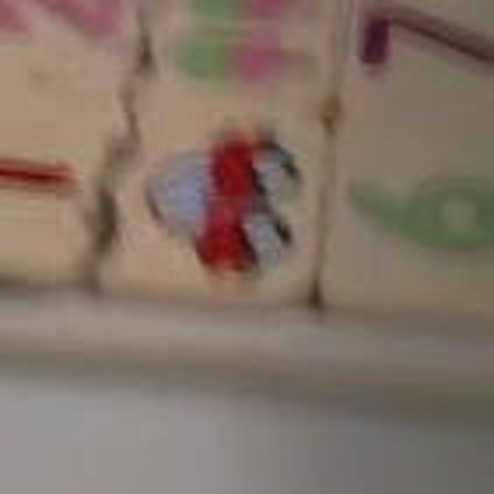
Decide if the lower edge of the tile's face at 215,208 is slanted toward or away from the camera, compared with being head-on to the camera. toward
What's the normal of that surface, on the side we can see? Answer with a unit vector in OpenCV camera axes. [0.05, -0.76, -0.65]
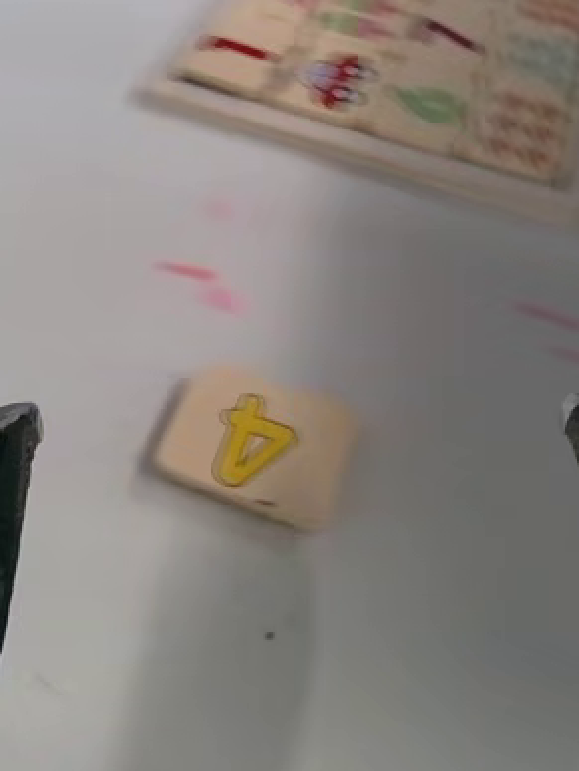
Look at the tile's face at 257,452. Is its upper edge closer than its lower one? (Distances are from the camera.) no
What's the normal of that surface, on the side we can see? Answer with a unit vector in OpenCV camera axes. [0.12, -0.56, -0.82]
